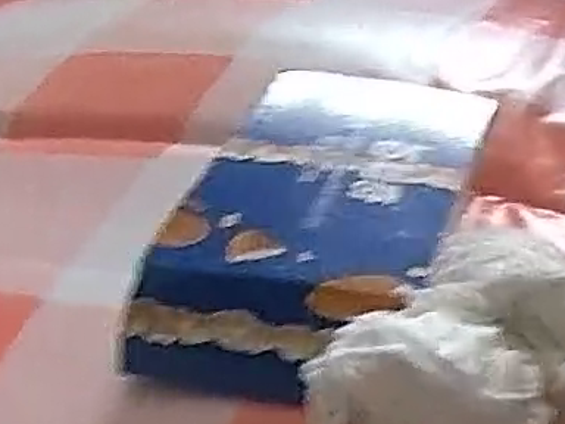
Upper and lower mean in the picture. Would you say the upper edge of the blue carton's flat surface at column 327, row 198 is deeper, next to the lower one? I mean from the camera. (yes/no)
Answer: Yes.
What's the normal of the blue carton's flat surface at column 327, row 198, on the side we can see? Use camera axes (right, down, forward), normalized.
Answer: x=-0.02, y=-0.81, z=-0.58
